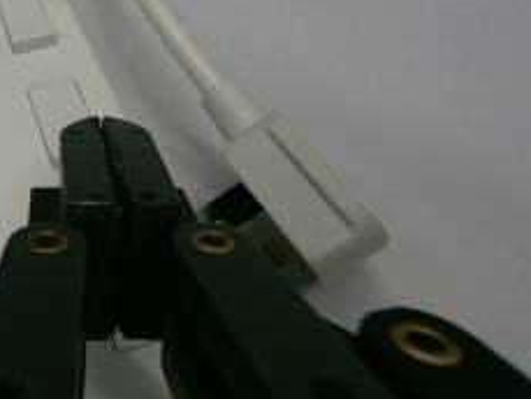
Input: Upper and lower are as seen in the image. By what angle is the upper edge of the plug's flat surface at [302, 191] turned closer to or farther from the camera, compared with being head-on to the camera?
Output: Farther from the camera by 12 deg.
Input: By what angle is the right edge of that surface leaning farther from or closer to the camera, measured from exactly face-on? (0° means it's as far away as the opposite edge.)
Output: Closer to the camera by 4 deg.
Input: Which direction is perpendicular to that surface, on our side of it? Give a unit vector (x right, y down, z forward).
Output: (-0.13, -0.19, -0.97)
